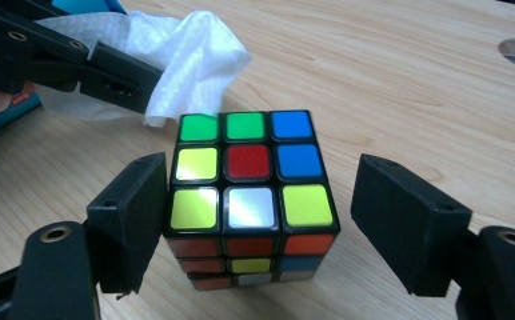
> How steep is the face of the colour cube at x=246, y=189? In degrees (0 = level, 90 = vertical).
3 degrees.
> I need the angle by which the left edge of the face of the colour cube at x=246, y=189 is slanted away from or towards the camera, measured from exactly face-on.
0 degrees.
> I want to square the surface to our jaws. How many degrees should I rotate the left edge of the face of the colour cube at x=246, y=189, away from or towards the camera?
Turn it 3 degrees towards the camera.
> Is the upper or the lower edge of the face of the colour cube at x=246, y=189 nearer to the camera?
Lower.
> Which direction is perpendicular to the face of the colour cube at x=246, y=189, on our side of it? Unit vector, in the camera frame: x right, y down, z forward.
[0.03, -0.57, -0.82]
